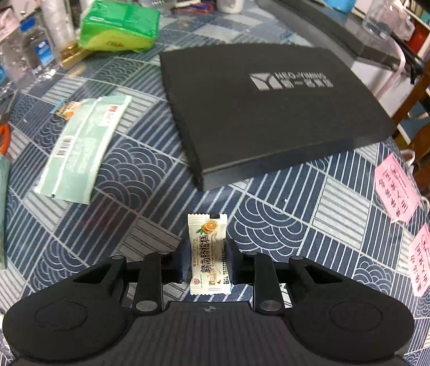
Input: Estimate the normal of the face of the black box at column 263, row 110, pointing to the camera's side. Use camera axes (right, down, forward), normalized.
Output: [0.08, -0.41, -0.91]
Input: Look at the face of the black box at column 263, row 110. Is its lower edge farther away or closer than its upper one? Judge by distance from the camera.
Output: Closer
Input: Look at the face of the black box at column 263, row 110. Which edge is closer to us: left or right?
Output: Left
